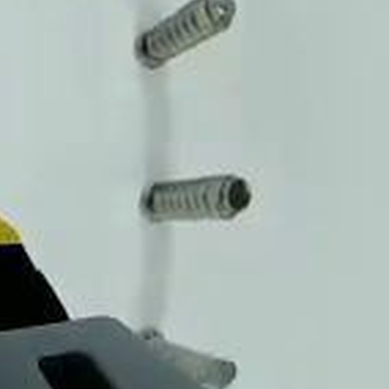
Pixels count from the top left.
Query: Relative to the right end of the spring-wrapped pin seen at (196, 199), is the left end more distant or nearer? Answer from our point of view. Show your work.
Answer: Ends: left (141, 203); right (250, 194)
Axis, right to left (right, down, forward): (-0.57, 0.02, 0.82)
Result: More distant.
